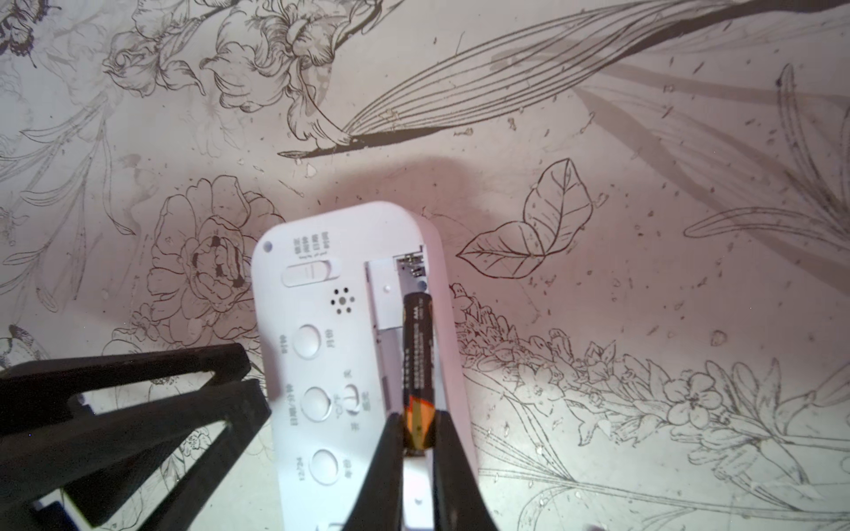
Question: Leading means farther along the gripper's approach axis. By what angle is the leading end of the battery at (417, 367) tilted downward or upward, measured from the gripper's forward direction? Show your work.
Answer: Ends: upper (416, 292); lower (419, 455)
Axis, lower to upper (right, down, forward): [-0.03, -0.92, 0.39]
Fingers: [-0.01, -0.46, 0.89]
Result: 39° up

